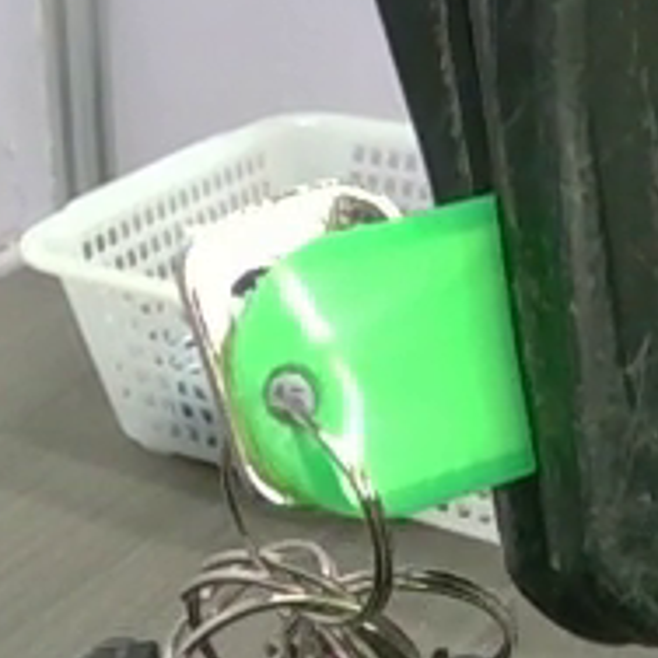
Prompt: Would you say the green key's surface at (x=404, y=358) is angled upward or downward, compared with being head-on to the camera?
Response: Up

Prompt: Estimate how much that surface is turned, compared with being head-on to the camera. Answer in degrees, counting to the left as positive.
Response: -29

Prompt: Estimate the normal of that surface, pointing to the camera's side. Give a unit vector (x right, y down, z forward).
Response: [0.44, -0.19, -0.88]

